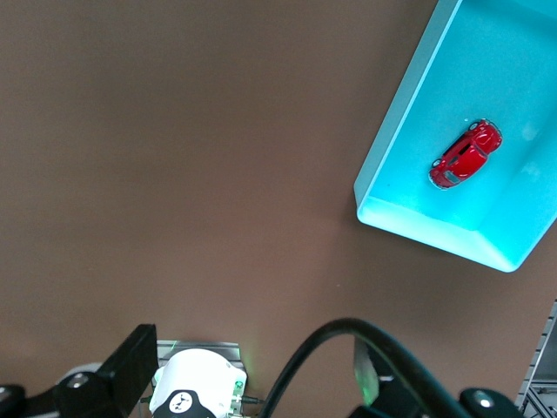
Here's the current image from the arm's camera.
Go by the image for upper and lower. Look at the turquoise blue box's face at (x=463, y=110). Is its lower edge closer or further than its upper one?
further
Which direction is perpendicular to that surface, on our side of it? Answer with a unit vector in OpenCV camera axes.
x=-0.04, y=0.39, z=-0.92
